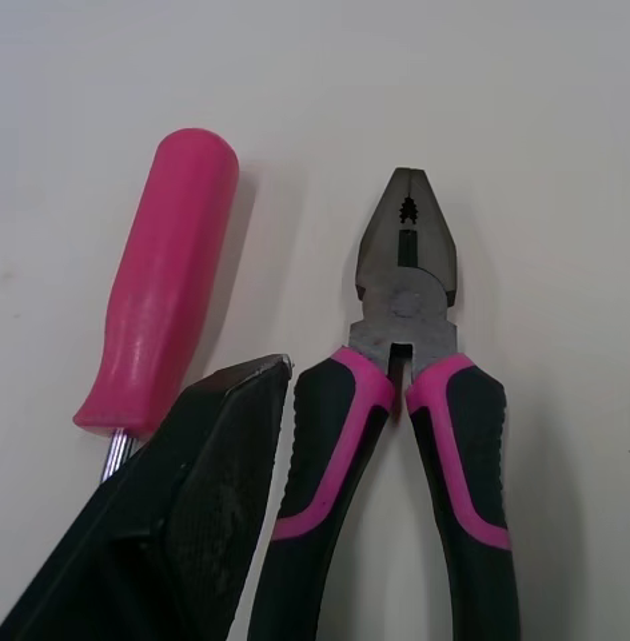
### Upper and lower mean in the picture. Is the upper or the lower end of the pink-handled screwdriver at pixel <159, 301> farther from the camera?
Upper.

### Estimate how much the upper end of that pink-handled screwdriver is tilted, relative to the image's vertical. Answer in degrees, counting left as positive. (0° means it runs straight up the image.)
-17

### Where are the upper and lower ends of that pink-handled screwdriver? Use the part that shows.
<210, 132> and <105, 481>

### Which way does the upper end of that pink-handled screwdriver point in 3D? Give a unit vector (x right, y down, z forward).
(0.16, -0.93, 0.34)

